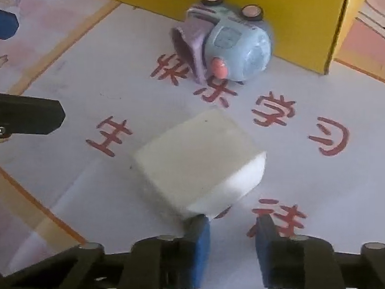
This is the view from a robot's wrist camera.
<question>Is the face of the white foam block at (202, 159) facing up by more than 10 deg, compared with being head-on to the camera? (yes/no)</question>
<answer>Yes.</answer>
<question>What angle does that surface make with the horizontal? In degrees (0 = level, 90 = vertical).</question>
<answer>2 deg.</answer>
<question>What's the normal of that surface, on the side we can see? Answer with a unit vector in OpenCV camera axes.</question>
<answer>[-0.10, -0.56, -0.82]</answer>
